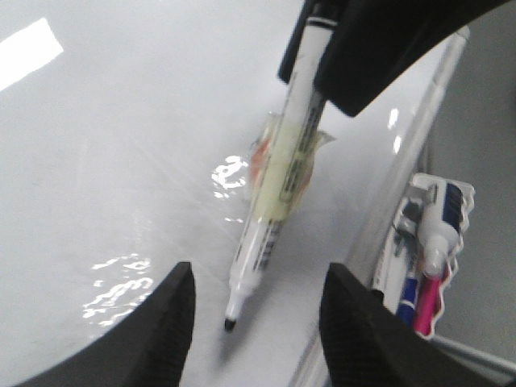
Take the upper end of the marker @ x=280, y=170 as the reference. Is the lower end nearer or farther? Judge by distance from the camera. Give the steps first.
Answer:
Ends: lower x=230, y=331; upper x=333, y=4
Axis, upper to lower (right, down, forward): [-0.27, 0.91, 0.32]
Result: Farther
